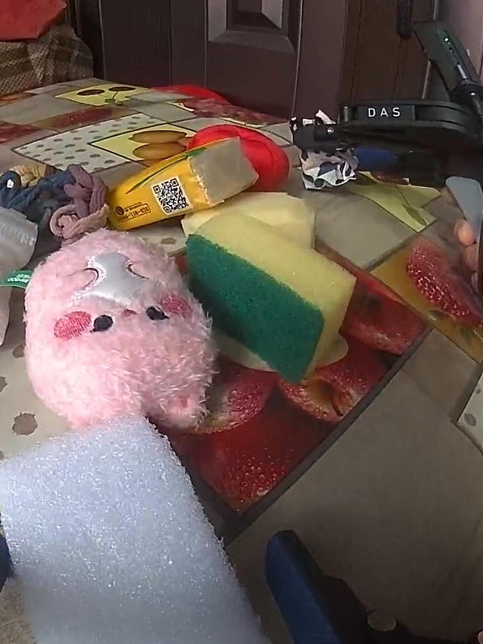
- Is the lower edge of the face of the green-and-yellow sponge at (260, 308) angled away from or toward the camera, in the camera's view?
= away
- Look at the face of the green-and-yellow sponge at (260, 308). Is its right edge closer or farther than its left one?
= closer
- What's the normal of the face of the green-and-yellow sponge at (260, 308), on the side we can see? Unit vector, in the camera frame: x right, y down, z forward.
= [-0.59, 0.54, -0.60]
